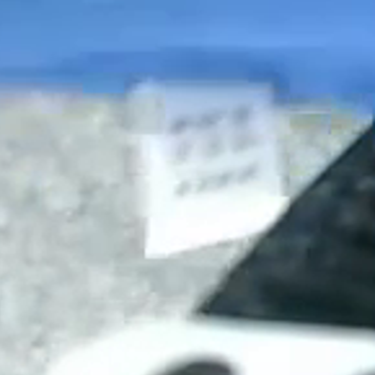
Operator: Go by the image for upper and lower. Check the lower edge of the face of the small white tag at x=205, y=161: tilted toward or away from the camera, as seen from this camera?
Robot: away from the camera
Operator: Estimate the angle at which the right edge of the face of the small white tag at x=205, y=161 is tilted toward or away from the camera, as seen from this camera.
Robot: 16 degrees toward the camera
